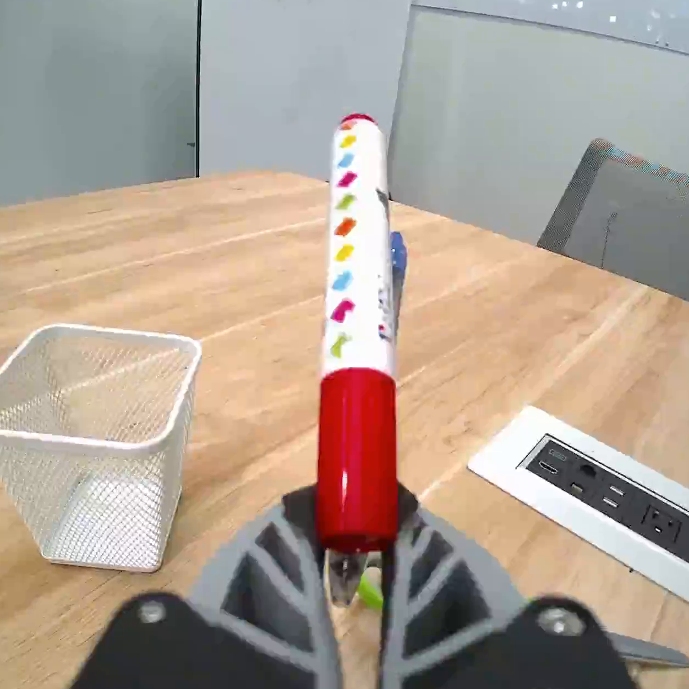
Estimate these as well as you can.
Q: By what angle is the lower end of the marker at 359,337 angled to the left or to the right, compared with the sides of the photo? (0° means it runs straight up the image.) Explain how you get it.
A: Ends: lower 359,554; upper 359,114
Result: 0°.
